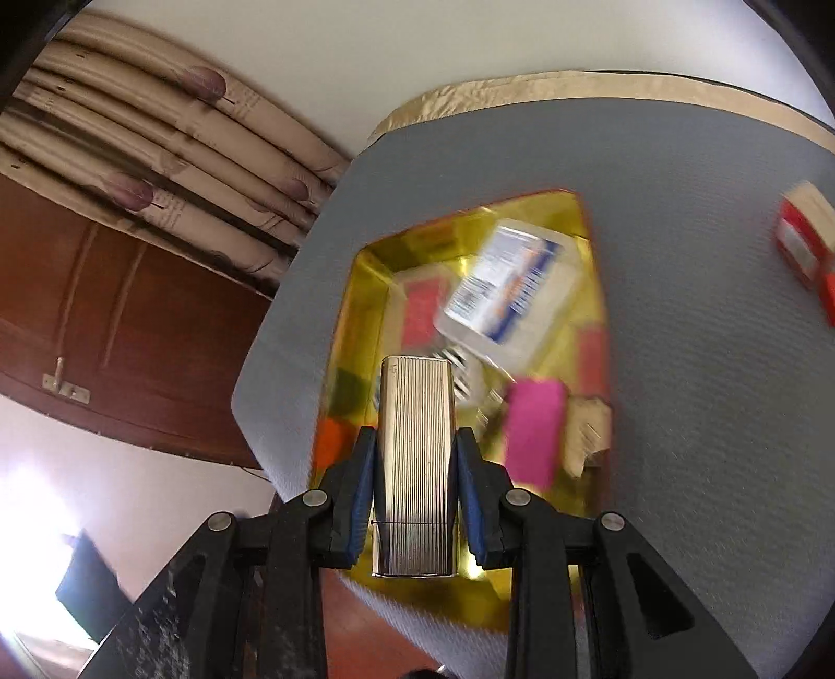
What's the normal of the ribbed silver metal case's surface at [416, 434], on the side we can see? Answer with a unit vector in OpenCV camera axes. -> [0.08, -0.53, -0.84]
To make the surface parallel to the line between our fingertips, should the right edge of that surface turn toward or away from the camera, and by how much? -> turn it 4 degrees toward the camera
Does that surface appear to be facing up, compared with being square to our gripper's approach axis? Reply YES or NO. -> YES
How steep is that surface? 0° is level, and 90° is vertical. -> 40 degrees
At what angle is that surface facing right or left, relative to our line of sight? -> 4 degrees right
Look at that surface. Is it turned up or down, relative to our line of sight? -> up
